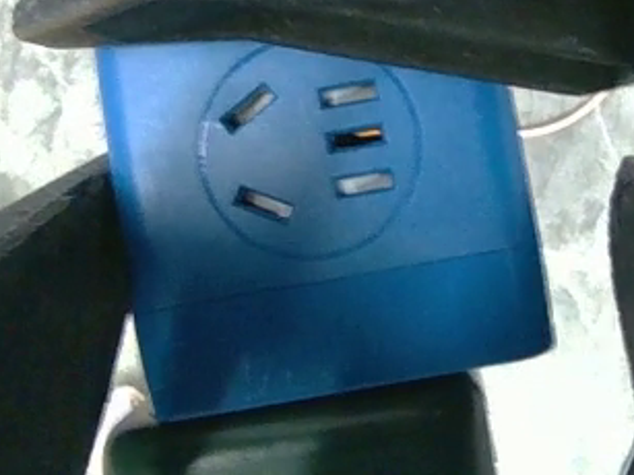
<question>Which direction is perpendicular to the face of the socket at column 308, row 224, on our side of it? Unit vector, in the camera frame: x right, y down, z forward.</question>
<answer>x=-0.12, y=0.14, z=-0.98</answer>
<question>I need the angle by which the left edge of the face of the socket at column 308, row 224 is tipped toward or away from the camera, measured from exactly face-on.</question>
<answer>8 deg away from the camera</answer>
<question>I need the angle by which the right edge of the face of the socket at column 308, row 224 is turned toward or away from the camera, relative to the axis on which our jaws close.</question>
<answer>1 deg toward the camera</answer>
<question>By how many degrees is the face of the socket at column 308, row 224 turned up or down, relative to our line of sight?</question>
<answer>7 deg down</answer>
